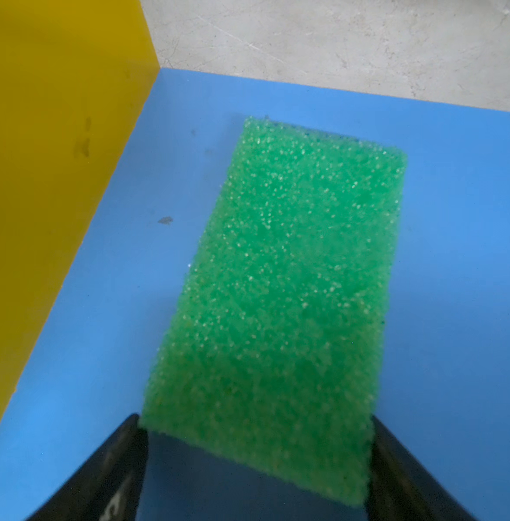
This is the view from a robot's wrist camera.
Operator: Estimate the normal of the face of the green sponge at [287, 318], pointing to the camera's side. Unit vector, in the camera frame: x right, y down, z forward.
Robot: x=-0.05, y=-0.38, z=-0.92
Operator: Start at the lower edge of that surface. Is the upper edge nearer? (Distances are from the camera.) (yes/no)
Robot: no
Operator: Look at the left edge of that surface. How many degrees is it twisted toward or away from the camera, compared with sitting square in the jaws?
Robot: away from the camera by 4°
